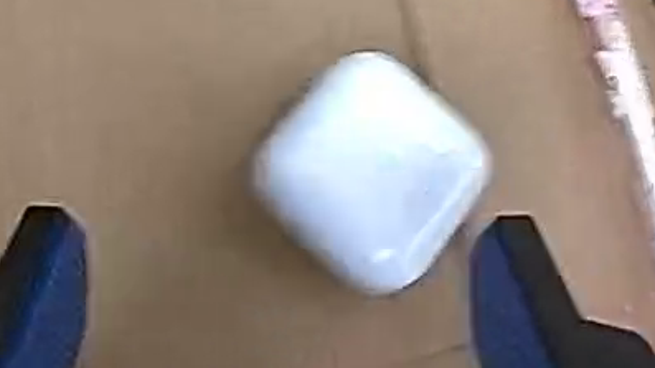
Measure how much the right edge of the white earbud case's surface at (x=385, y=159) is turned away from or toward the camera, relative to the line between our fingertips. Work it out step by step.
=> Normal (right, down, forward): [0.30, -0.18, -0.94]
Line between the fingertips: [1.00, 0.00, 0.07]
Result: Away by 14°
